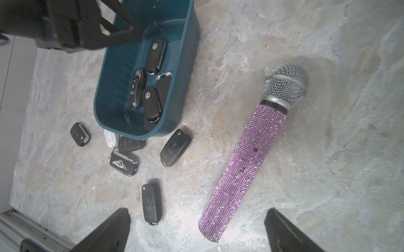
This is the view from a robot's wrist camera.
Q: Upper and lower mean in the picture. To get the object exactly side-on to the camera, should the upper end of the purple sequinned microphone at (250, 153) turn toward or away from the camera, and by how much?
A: turn it 7° away from the camera
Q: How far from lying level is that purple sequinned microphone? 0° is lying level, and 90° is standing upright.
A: 3°
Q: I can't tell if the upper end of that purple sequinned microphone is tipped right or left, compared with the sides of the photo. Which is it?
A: right
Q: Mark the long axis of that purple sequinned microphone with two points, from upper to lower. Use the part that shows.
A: (296, 64) and (206, 237)
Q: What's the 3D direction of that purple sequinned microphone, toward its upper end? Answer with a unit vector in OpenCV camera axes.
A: [0.44, -0.89, -0.09]
